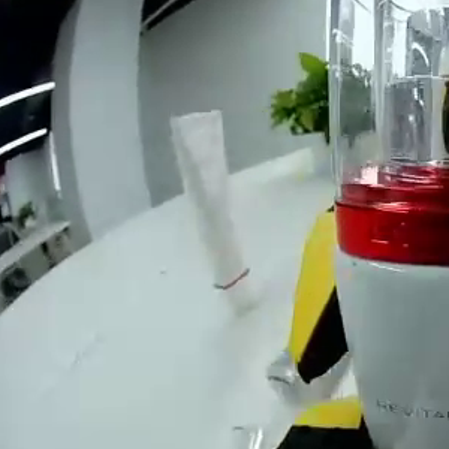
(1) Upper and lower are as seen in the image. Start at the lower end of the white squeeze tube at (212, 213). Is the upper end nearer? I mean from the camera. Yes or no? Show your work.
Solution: Ends: upper (194, 112); lower (245, 311)
Axis, lower to upper (right, down, forward): x=-0.28, y=-0.94, z=-0.21
Result: Yes.
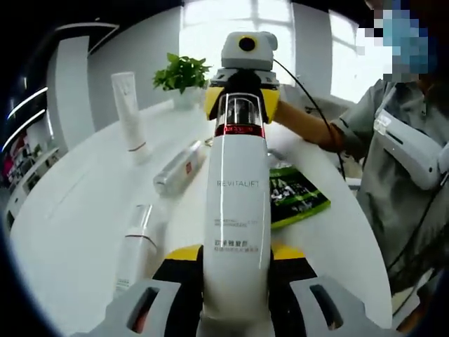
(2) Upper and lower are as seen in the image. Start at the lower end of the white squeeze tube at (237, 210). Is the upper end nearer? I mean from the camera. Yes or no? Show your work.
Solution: Ends: upper (238, 93); lower (232, 325)
Axis, lower to upper (right, down, forward): x=0.05, y=-0.92, z=0.39
Result: No.
